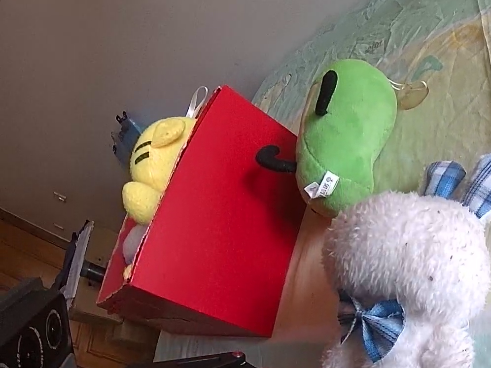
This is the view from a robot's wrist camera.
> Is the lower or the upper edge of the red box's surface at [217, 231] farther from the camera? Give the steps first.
Normal (right, down, forward): [0.49, -0.28, -0.82]
Result: Upper
